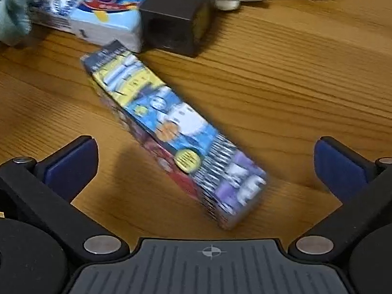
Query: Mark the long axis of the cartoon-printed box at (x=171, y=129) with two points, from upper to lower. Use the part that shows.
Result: (x=95, y=44) and (x=250, y=209)
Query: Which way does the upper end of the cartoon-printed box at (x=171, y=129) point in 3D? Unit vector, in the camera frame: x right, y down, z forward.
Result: (-0.65, -0.67, 0.37)
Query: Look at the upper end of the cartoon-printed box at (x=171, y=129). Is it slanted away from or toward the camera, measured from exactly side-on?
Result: Away from the camera.
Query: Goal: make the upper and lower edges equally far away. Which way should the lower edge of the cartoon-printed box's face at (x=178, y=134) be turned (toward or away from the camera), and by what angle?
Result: Turn it away from the camera by 27°.
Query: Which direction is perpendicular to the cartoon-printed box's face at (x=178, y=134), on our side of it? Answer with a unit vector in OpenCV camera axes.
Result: (-0.09, -0.42, -0.90)
